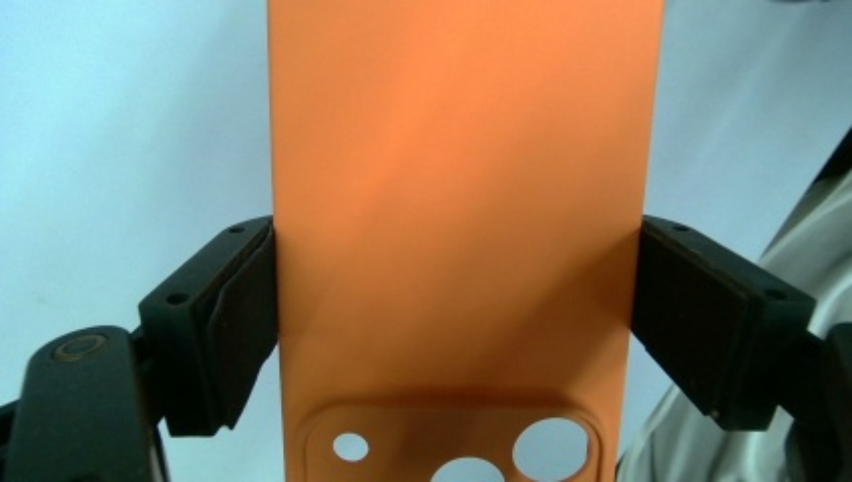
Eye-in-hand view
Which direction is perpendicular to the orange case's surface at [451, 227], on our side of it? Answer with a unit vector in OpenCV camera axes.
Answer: x=0.03, y=0.16, z=-0.99
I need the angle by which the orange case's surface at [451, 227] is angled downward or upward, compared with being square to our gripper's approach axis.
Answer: Upward by 8°.
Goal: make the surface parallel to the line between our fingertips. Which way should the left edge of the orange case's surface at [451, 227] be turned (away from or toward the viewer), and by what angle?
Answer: Turn it away from the viewer by 2°.
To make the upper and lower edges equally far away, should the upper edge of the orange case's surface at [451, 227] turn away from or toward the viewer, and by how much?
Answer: Turn it away from the viewer by 8°.
